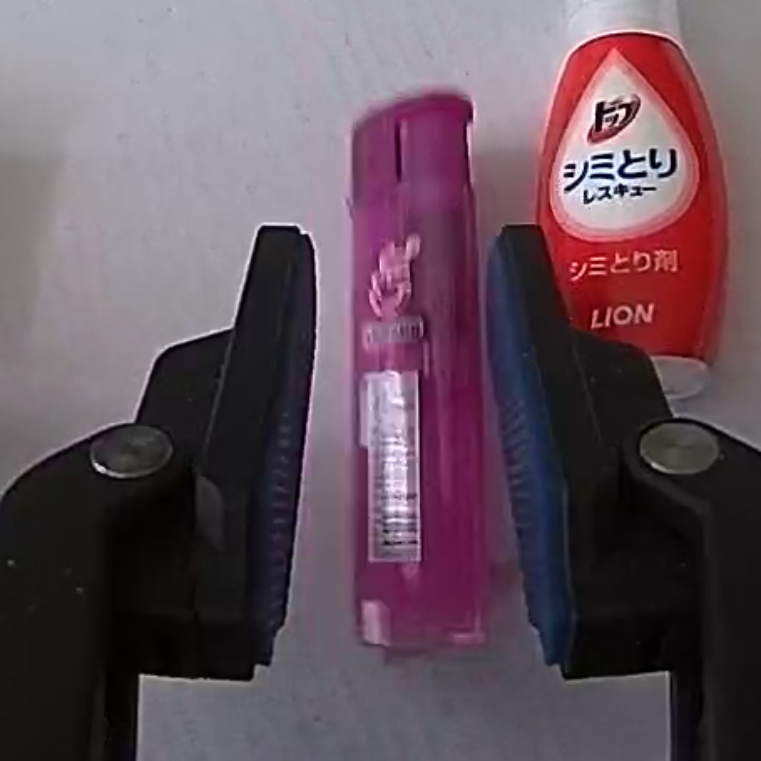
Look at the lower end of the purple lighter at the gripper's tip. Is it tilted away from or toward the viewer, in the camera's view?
Toward.
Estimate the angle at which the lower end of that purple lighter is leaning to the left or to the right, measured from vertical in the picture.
0°.
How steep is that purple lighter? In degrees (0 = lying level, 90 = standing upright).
3°.
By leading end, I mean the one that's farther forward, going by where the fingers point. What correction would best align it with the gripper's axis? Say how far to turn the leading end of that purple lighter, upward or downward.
Turn it 43° down.
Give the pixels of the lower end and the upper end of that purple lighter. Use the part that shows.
415,648 and 418,93
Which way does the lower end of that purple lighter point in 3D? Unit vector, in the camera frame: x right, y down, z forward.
x=-0.02, y=0.98, z=-0.19
